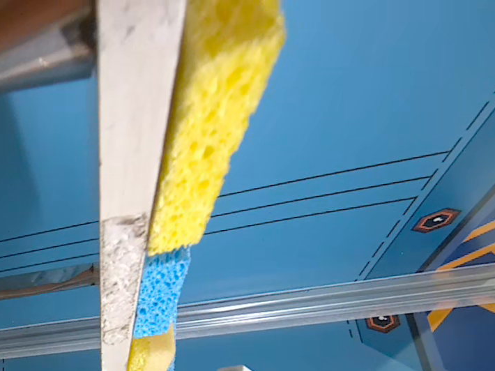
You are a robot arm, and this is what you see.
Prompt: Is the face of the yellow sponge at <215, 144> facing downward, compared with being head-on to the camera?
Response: yes

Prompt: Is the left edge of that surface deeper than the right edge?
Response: no

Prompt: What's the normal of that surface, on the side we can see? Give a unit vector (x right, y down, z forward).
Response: [0.22, 0.84, -0.50]

